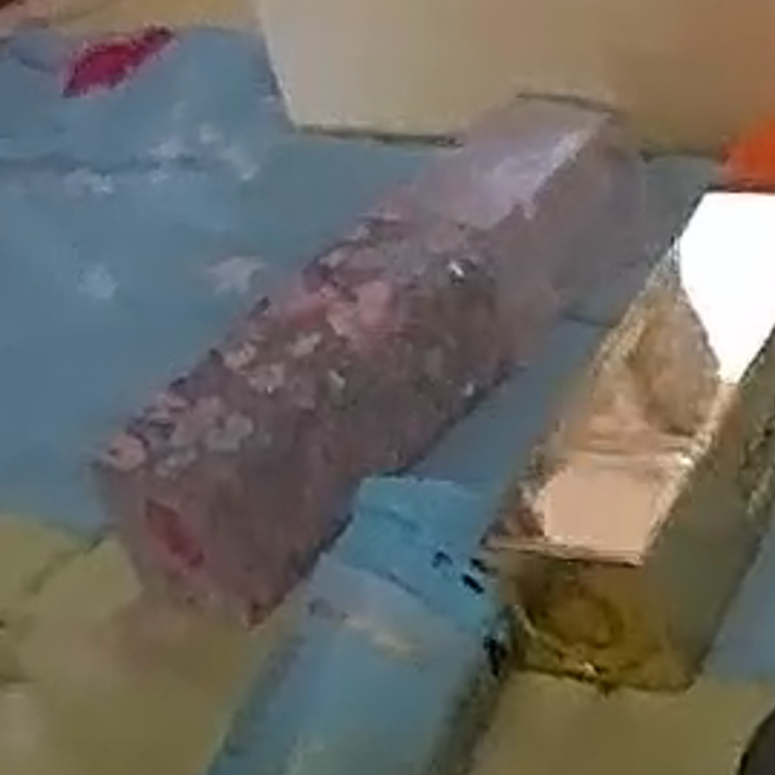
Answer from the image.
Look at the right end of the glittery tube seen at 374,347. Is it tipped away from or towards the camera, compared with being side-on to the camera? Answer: away from the camera
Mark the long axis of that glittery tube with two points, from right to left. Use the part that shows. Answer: 620,131 and 141,576
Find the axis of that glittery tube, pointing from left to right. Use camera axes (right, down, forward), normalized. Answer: [0.65, -0.60, 0.48]
